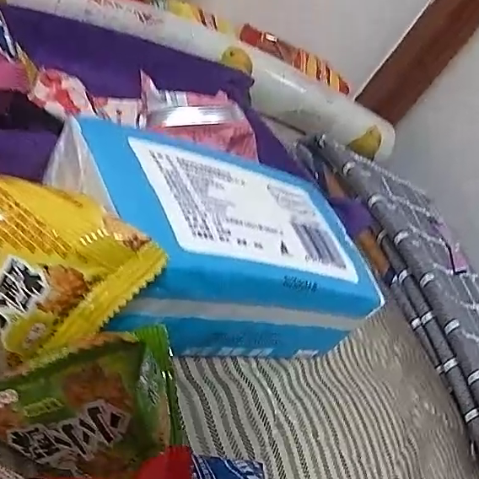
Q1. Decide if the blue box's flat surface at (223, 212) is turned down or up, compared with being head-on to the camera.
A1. Up.

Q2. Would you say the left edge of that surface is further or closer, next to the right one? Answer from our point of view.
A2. Closer.

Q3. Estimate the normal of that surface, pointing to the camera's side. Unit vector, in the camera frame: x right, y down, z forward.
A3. [0.58, -0.65, -0.49]

